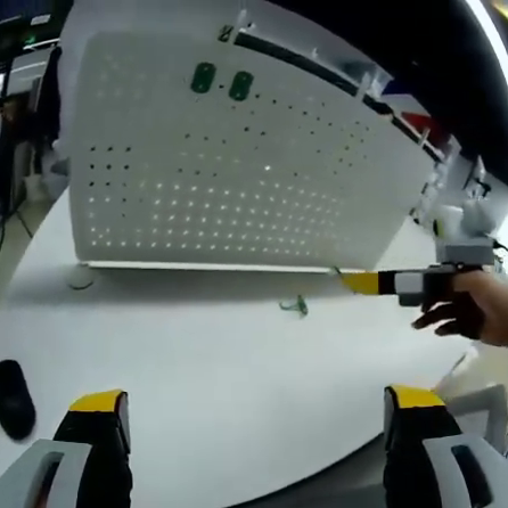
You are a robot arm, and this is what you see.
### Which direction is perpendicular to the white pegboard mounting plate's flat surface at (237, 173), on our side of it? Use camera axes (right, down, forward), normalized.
[0.31, 0.61, -0.73]

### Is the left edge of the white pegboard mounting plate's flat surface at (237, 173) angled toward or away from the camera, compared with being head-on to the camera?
toward

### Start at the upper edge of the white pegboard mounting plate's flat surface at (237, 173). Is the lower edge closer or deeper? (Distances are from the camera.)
deeper

